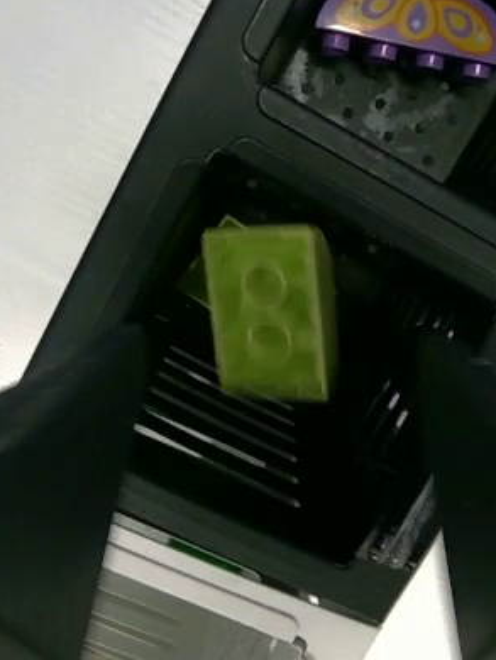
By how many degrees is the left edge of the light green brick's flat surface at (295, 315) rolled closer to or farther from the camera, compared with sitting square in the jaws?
closer to the camera by 2°
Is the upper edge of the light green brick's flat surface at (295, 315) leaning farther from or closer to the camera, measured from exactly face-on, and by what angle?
closer to the camera by 6°
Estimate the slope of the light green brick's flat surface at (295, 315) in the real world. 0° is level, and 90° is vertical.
9°
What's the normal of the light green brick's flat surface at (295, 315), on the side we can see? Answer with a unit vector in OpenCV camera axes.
x=-0.04, y=0.12, z=-0.99
